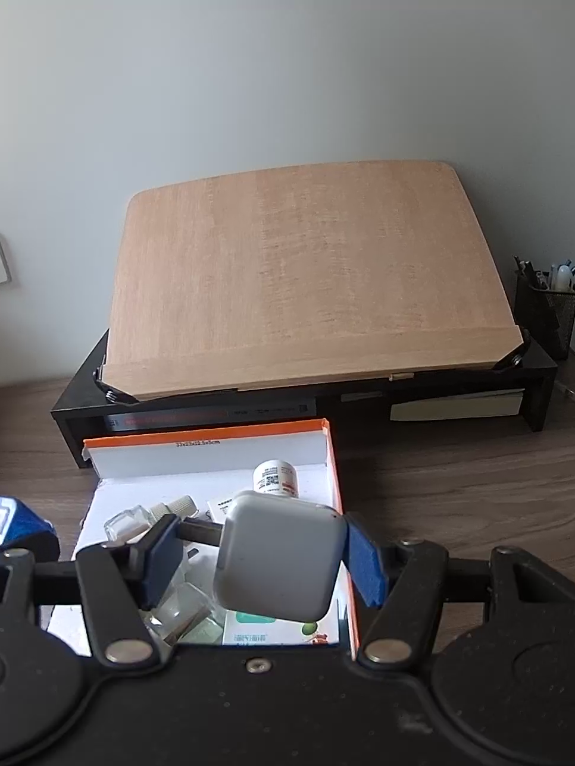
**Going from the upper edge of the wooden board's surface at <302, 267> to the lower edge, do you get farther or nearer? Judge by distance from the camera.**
Nearer.

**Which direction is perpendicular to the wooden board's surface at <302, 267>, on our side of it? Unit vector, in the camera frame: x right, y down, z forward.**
x=-0.08, y=-0.37, z=-0.92

